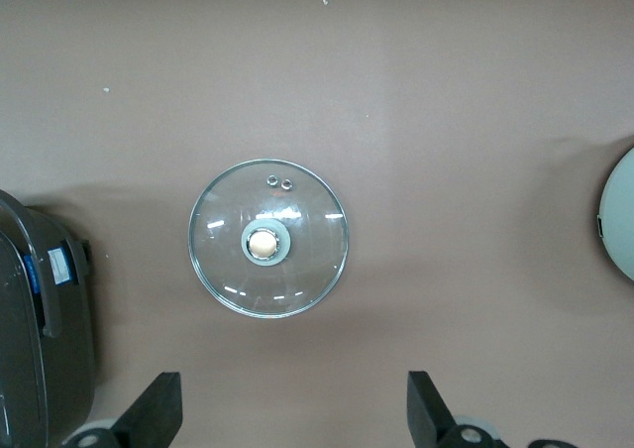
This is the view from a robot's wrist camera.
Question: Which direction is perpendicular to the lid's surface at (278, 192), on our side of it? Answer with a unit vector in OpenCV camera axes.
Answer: (-0.01, 0.08, -1.00)

